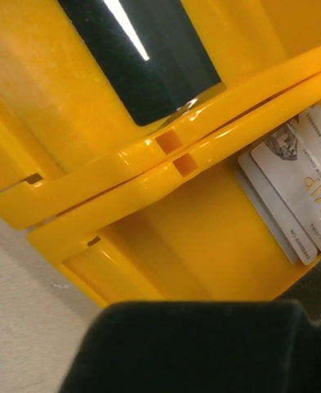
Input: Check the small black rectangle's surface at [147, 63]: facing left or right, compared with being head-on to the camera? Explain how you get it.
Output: Normal (right, down, forward): [0.16, 0.01, -0.99]
Result: Right.
